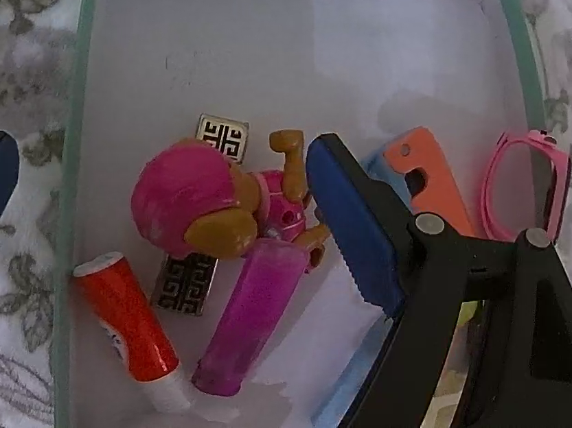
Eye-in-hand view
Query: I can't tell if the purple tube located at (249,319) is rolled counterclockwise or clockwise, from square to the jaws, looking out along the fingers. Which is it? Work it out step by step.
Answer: Ends: upper (286,241); lower (207,394)
Axis, lower to upper (right, down, forward): (0.31, -0.86, -0.40)
Fingers: (-0.26, -0.65, 0.71)
Result: Clockwise
